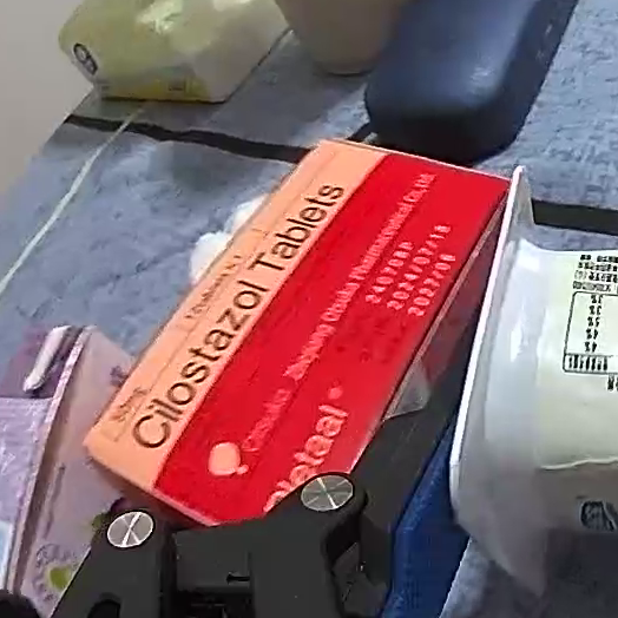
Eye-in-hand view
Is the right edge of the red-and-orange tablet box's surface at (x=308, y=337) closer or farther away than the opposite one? Closer
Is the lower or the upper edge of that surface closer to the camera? Lower
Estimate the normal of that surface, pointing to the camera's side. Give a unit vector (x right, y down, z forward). [-0.26, -0.63, -0.73]
